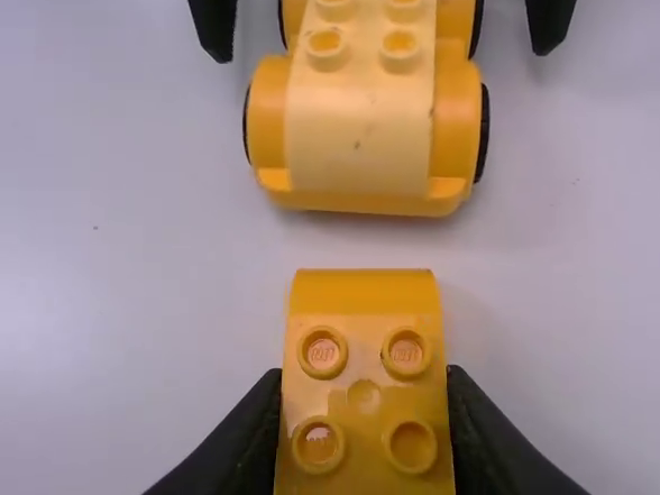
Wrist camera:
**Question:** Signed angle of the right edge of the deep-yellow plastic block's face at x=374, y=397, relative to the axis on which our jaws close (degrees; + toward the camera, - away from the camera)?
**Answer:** 1

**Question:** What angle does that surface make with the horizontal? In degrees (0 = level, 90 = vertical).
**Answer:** 5°

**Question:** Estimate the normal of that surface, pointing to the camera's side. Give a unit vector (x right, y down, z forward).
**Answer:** (-0.09, -0.34, -0.94)

